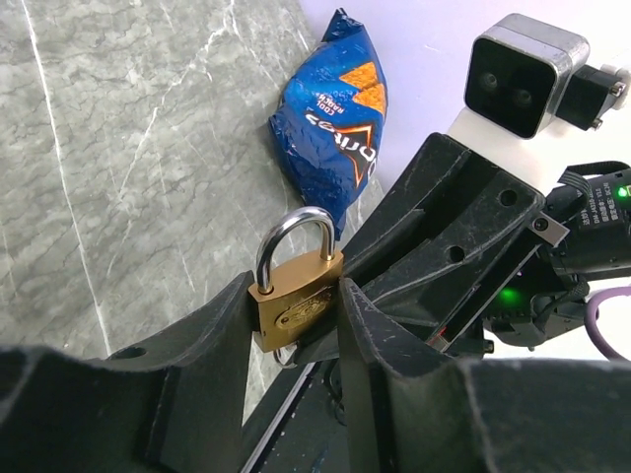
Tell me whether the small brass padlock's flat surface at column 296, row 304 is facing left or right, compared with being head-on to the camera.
right

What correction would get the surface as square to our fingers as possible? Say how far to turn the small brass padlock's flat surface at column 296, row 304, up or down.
turn it down by 14°

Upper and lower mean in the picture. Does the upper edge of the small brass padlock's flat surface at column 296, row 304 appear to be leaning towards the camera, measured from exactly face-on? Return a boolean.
true

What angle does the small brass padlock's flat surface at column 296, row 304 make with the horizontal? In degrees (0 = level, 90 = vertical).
42°

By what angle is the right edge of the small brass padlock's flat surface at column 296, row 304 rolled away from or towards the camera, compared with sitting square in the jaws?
away by 37°

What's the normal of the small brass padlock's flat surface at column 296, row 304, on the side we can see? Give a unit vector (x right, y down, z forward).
x=0.59, y=0.48, z=-0.65

